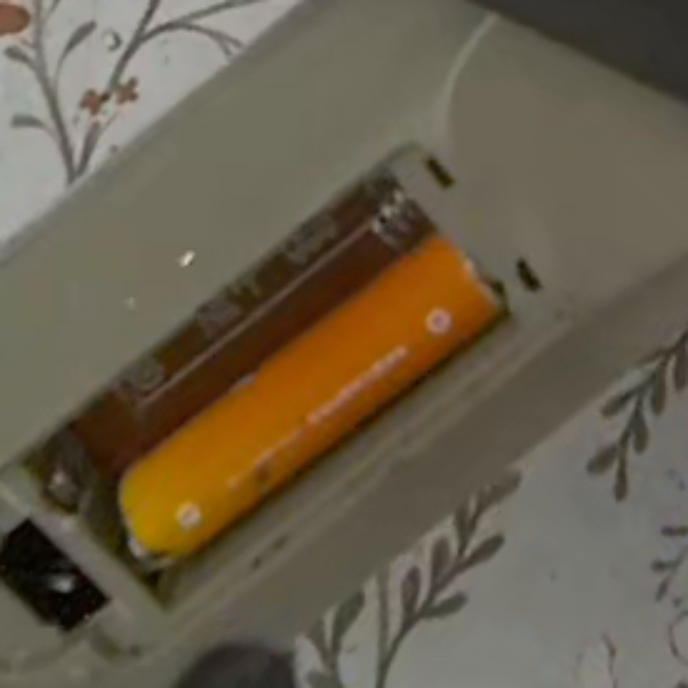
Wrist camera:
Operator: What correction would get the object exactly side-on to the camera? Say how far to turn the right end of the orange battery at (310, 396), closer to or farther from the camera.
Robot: turn it farther from the camera by 21°
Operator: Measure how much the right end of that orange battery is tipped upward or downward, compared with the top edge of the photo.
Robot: upward by 38°
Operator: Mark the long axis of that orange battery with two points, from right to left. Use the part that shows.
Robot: (476, 266) and (129, 538)
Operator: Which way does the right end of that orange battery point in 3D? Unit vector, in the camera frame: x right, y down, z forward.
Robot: (0.77, -0.54, -0.33)
